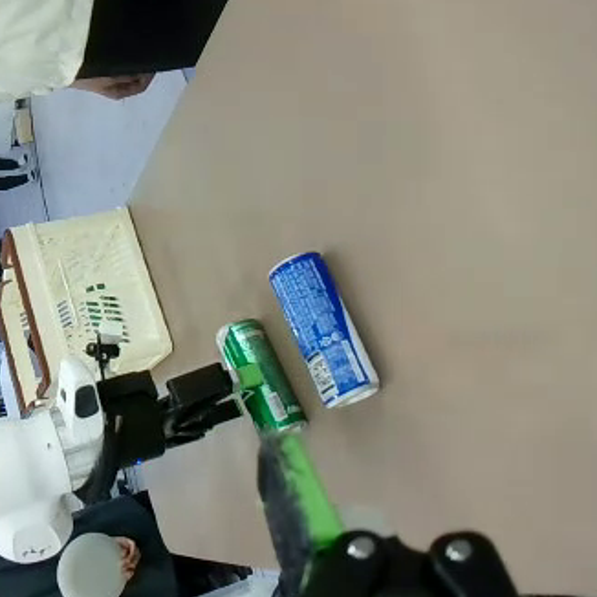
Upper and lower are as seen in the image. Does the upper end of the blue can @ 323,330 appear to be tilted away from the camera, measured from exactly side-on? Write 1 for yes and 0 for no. 1
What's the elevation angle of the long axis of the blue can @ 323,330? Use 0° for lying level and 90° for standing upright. 1°
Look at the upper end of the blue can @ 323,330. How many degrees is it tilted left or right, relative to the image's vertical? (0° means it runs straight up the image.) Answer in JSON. {"direction": "left", "degrees": 24}
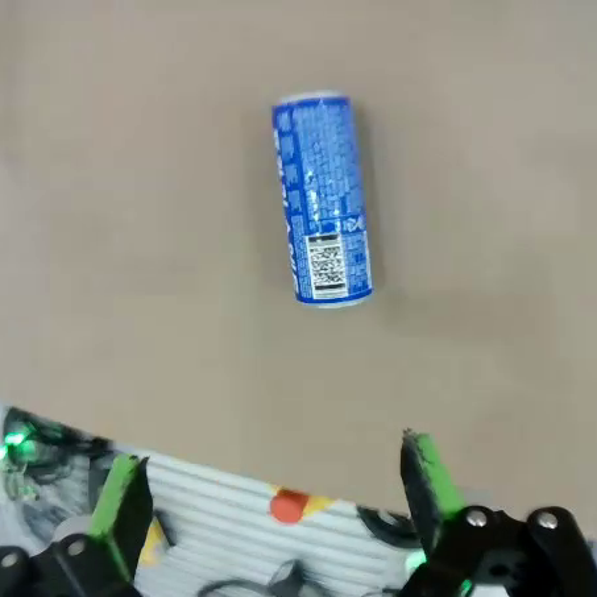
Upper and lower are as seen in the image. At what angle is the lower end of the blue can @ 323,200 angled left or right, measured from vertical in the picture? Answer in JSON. {"direction": "right", "degrees": 5}
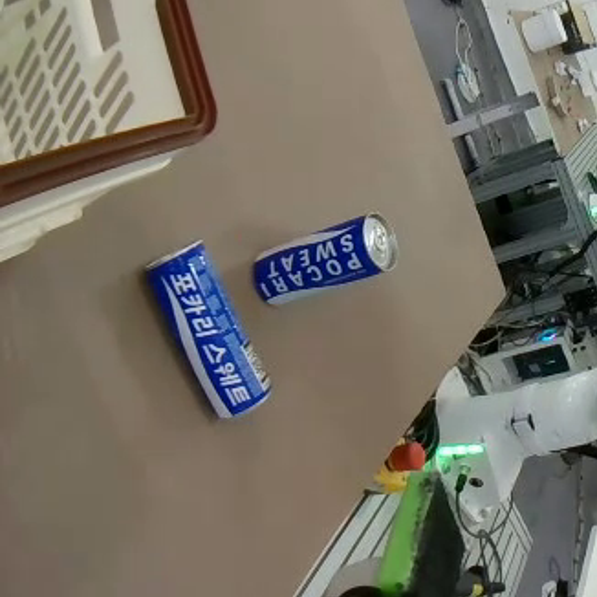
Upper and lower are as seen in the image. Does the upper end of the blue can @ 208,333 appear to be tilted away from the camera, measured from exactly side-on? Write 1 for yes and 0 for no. 0
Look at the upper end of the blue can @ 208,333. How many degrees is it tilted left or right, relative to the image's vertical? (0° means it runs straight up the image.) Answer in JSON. {"direction": "left", "degrees": 24}
